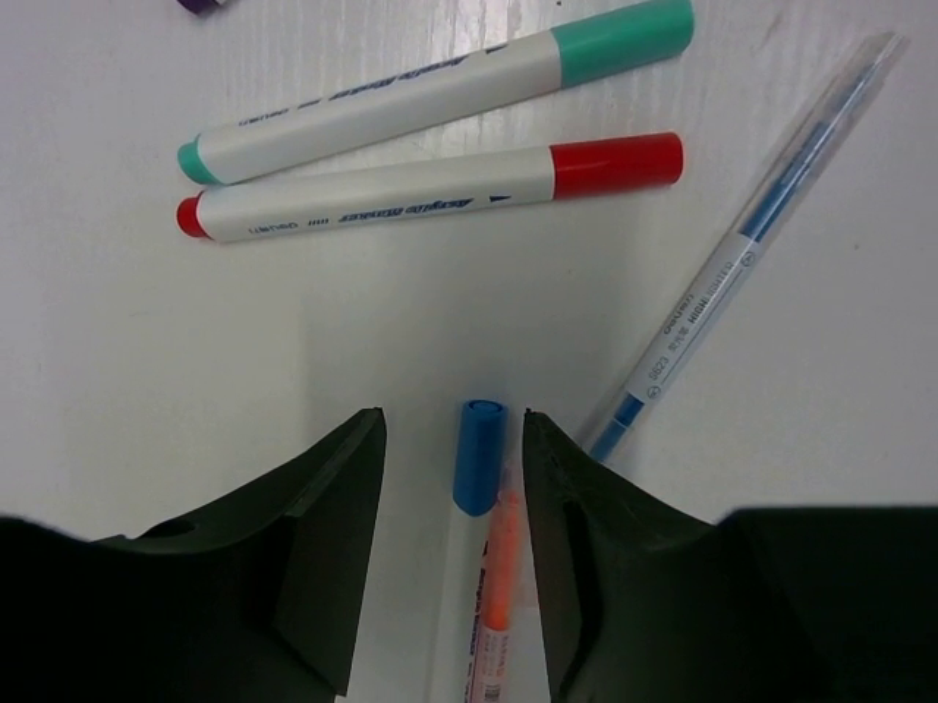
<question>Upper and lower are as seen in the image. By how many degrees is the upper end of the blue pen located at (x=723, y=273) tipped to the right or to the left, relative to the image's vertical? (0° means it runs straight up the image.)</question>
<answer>35° to the right</answer>
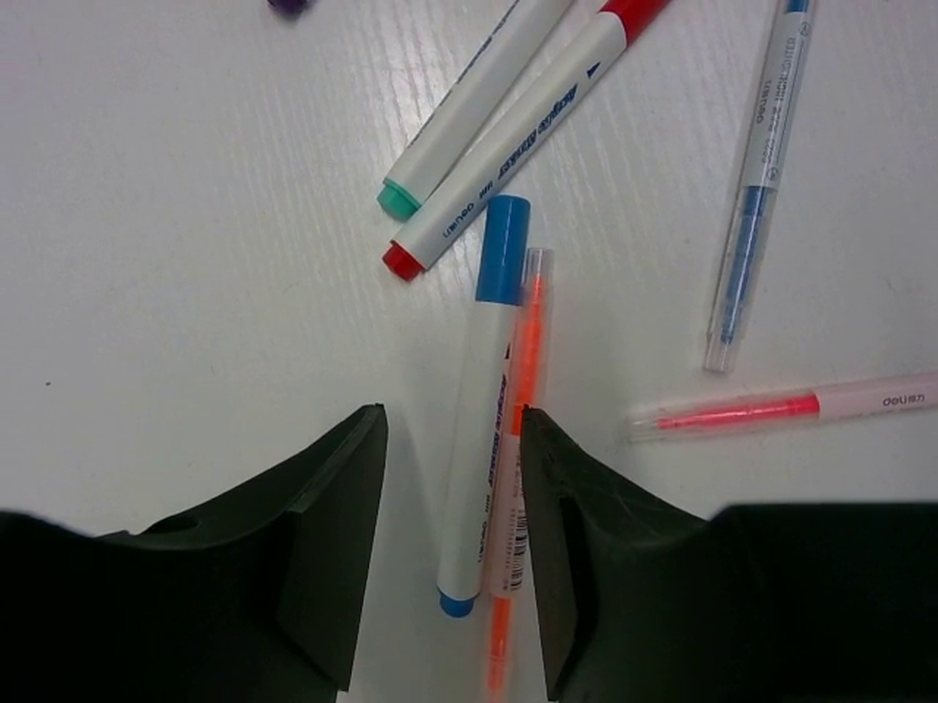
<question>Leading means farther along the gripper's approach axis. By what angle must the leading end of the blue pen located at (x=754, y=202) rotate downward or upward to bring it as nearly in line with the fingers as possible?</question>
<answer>turn it 44° downward</answer>
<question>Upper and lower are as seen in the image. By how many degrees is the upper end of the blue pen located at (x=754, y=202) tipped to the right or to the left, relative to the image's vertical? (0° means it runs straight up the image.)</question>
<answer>13° to the right</answer>
